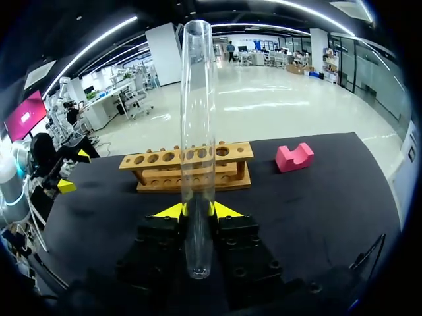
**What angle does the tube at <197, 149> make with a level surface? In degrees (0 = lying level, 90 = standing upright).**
50°

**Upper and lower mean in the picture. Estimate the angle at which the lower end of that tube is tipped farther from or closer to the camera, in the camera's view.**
farther from the camera by 4°

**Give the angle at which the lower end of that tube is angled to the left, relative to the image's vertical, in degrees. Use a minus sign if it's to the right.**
0

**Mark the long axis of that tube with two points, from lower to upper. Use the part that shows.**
<199, 278> and <198, 20>

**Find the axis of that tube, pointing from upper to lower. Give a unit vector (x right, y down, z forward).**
[0.00, 1.00, 0.08]

